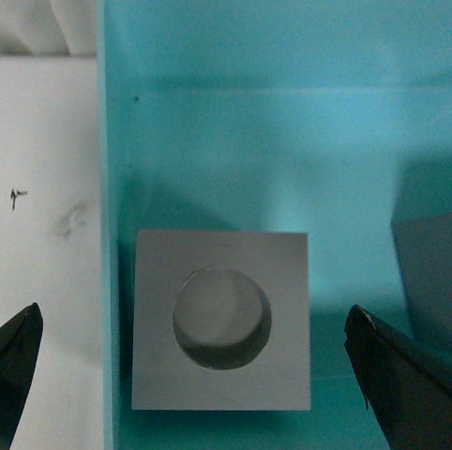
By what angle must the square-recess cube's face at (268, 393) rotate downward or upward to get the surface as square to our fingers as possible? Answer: Turn it down by 37°.
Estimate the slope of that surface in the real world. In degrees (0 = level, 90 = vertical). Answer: 1°.
